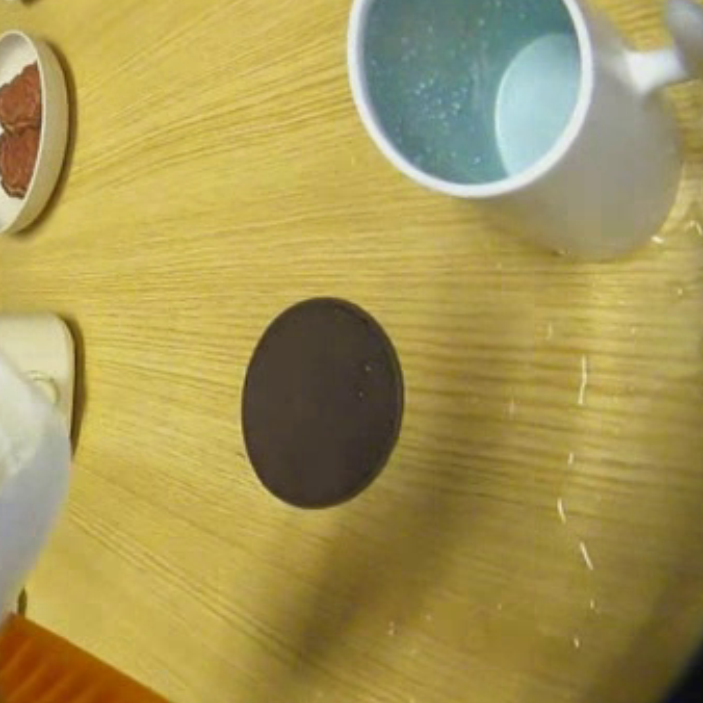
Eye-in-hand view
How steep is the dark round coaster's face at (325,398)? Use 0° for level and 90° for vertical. 1°
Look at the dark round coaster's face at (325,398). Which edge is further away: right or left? Left
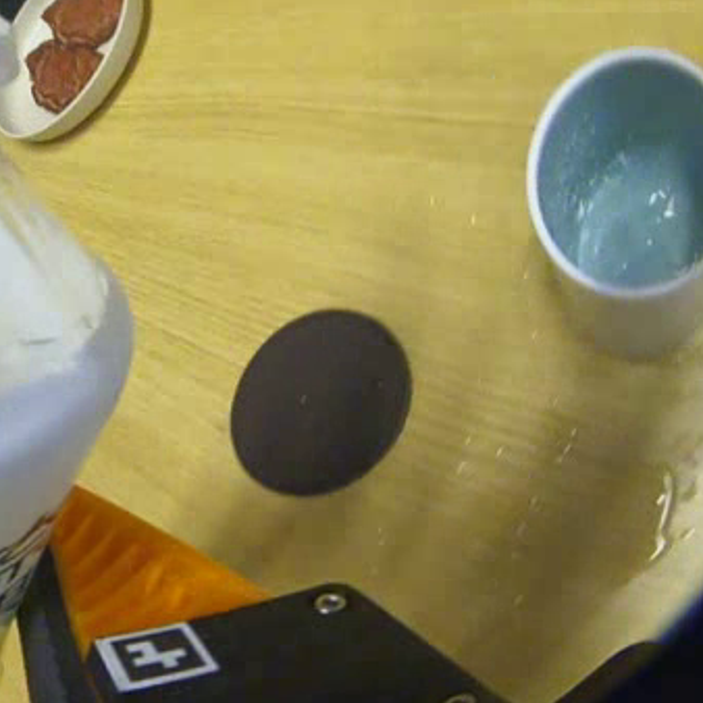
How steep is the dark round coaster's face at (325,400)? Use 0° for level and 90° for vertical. 1°
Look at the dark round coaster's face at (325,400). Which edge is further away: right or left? Left
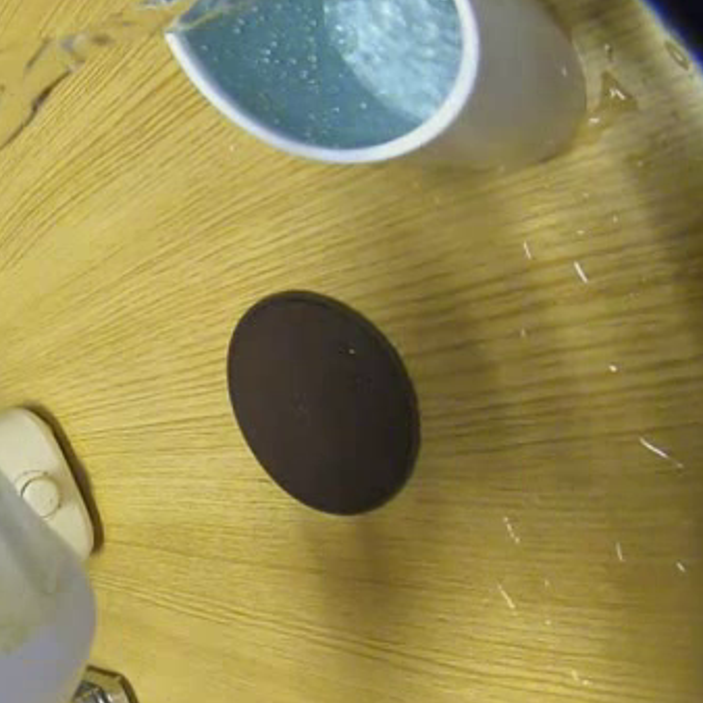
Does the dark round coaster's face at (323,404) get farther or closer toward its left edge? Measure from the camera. Farther
